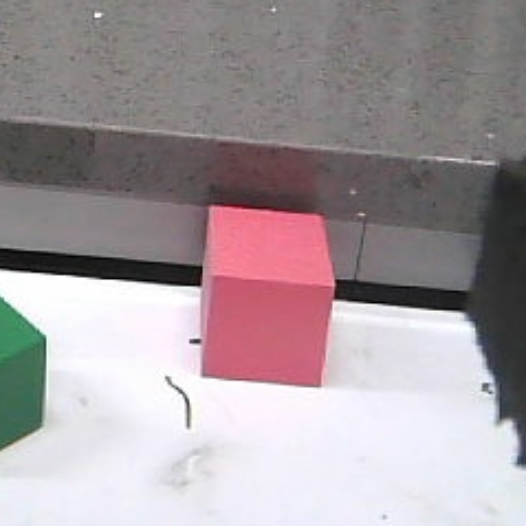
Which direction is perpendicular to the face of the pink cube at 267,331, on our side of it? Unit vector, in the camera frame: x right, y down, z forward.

x=0.05, y=0.60, z=-0.80

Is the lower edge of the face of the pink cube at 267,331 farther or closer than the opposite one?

Farther.

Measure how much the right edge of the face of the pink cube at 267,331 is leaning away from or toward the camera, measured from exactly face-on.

Away by 4 degrees.

